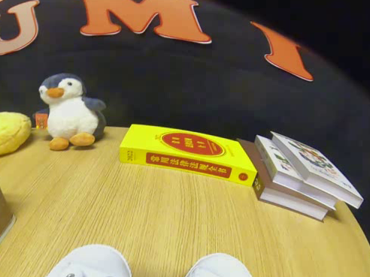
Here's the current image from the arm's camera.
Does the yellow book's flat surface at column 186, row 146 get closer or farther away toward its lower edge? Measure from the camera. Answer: Closer.
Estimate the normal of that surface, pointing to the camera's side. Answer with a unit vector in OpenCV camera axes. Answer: [0.15, -0.92, -0.36]
